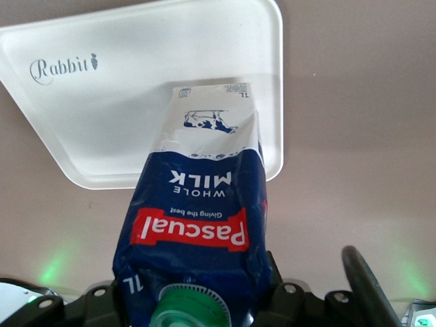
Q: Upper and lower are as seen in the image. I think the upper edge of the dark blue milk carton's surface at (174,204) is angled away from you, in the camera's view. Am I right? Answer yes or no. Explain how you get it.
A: Normal (right, down, forward): (-0.02, -0.77, -0.64)
Result: Yes.
